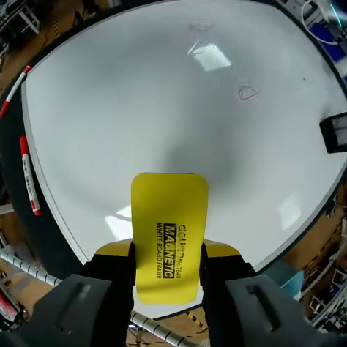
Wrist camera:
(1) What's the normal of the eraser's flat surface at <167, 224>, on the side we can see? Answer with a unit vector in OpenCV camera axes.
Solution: (0.07, -0.10, -0.99)
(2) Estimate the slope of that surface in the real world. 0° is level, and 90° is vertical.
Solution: 6 deg
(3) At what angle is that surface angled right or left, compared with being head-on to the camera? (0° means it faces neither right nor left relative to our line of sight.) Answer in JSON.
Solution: {"direction": "right", "degrees": 2}
